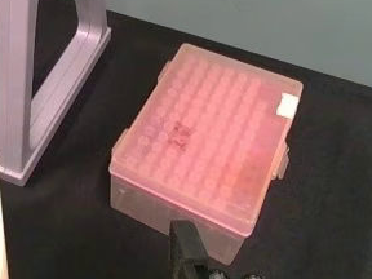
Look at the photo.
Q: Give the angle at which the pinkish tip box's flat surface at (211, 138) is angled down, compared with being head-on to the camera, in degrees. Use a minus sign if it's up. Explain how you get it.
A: Normal (right, down, forward): [0.14, -0.58, -0.80]
Result: -36
